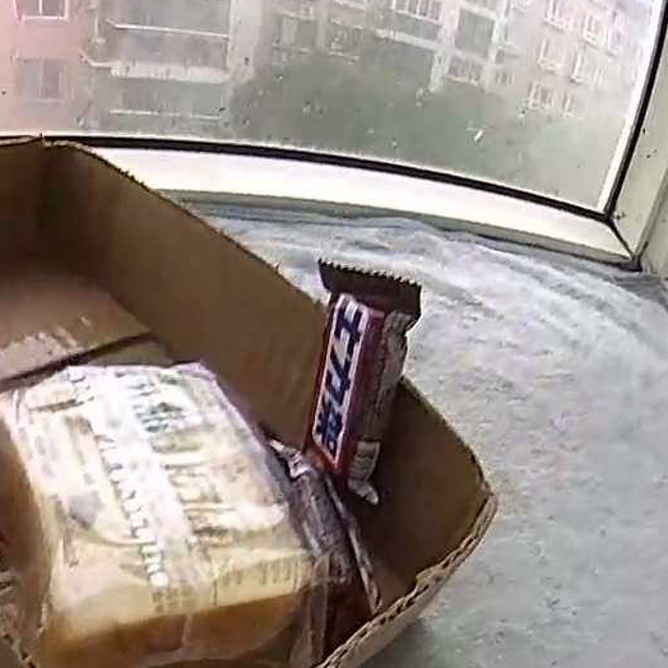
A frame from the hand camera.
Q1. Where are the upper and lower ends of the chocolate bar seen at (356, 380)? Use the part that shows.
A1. (376, 270) and (329, 489)

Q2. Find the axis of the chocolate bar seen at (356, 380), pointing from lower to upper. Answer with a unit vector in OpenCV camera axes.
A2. [0.23, -0.96, -0.14]

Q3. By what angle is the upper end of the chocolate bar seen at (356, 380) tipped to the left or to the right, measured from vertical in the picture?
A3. right by 12°

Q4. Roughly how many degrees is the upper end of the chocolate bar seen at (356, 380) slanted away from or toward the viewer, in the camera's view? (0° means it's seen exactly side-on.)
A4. toward by 11°

